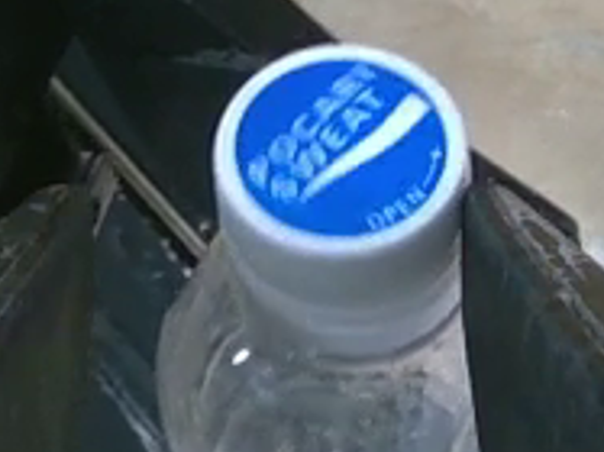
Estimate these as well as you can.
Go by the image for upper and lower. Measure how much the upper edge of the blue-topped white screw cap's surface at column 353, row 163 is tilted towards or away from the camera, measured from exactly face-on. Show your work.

Normal (right, down, forward): [-0.10, -0.48, -0.87]
Result: 32 degrees away

